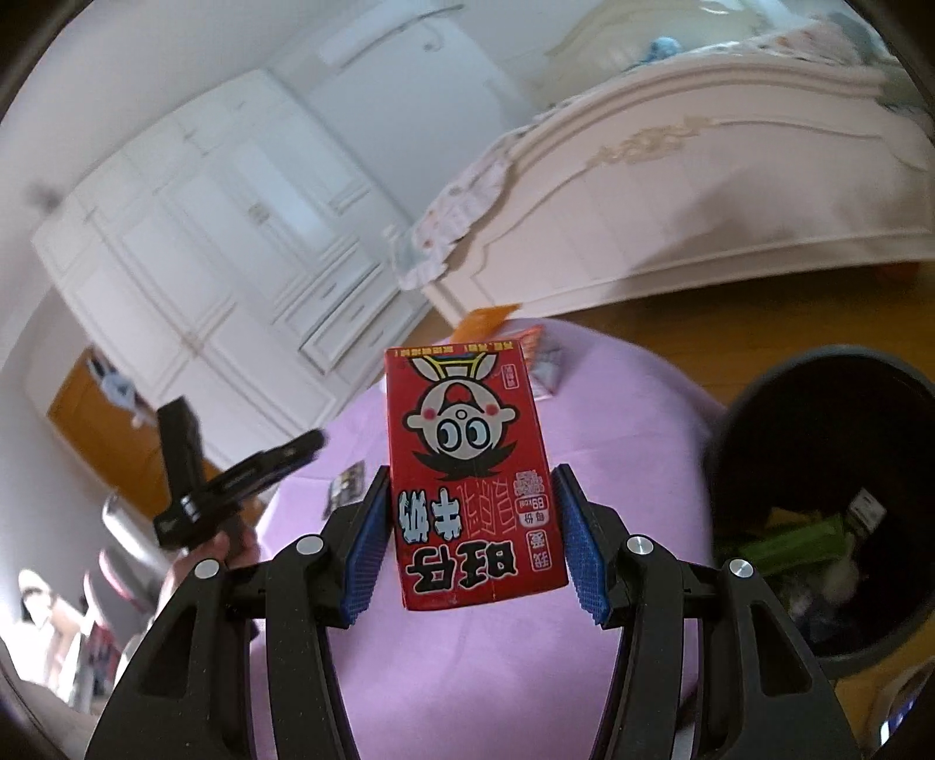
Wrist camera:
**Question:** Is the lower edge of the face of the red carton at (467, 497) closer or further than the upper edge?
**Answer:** closer

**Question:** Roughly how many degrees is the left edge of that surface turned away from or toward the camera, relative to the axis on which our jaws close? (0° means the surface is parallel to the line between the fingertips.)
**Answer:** 4° toward

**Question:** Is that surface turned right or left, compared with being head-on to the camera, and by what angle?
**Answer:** 4° right

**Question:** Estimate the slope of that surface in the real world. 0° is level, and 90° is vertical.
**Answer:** 50°

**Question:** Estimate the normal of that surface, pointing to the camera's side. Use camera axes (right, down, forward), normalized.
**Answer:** x=0.08, y=-0.47, z=-0.88

